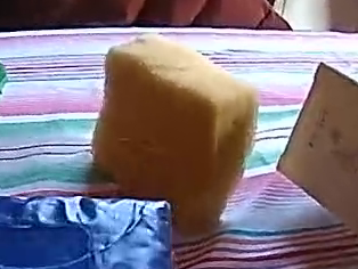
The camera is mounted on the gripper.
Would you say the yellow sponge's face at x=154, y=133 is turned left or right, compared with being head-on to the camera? left
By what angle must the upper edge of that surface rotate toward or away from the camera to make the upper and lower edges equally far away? turn it 9° away from the camera
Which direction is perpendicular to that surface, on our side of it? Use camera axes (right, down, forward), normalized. [-0.57, 0.12, -0.81]
